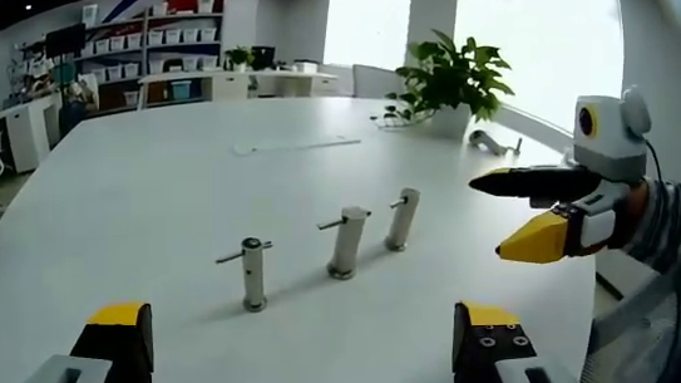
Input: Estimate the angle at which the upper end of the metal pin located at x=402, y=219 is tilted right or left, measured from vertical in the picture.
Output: right by 17°
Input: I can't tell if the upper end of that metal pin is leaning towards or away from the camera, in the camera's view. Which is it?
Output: towards
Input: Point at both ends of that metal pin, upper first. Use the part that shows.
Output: x=411, y=188 and x=392, y=251
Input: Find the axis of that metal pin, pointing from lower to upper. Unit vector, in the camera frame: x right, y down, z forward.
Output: [0.14, -0.89, -0.43]
